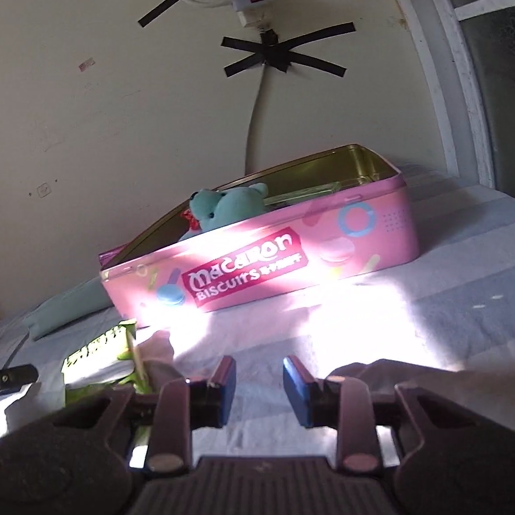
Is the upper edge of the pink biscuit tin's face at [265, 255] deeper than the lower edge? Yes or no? no
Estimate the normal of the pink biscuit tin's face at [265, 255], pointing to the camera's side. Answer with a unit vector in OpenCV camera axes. [-0.15, 0.42, -0.89]
